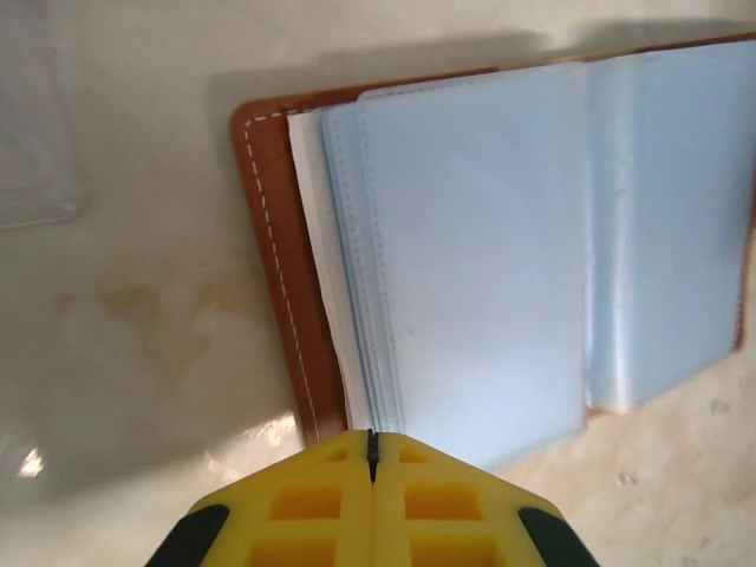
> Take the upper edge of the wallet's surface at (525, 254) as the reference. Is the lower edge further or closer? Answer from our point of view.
Further
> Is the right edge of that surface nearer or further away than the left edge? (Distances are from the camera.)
Further away
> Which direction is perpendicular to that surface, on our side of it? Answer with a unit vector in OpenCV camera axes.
(0.40, 0.22, -0.89)
